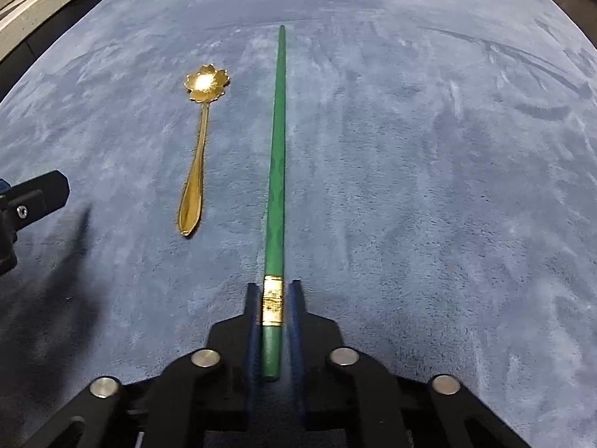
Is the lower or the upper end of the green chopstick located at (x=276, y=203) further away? upper
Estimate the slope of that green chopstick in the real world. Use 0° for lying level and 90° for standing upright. 1 deg
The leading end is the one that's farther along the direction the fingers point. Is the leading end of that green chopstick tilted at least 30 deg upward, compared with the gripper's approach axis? yes
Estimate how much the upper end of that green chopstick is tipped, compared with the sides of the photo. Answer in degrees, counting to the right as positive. 2
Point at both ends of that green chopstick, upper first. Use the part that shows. (x=282, y=25) and (x=269, y=380)
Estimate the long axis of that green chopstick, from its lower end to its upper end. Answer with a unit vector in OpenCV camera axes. x=0.00, y=-0.87, z=0.50
